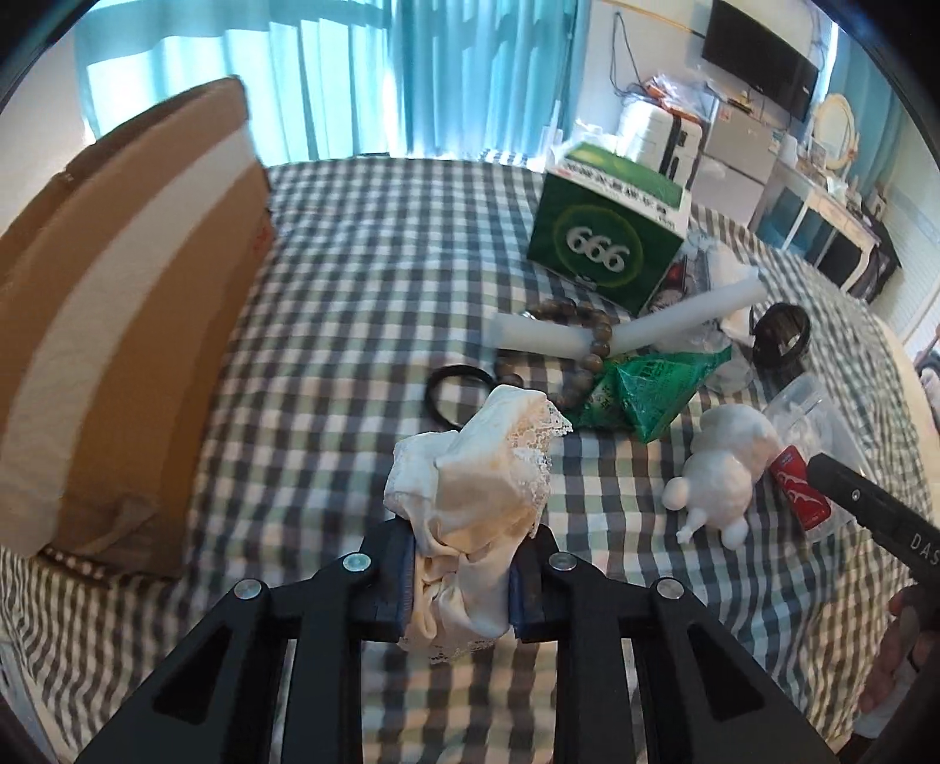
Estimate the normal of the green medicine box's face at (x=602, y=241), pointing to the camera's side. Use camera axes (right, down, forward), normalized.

[-0.51, 0.73, -0.45]

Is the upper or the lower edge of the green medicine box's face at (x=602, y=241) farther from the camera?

lower

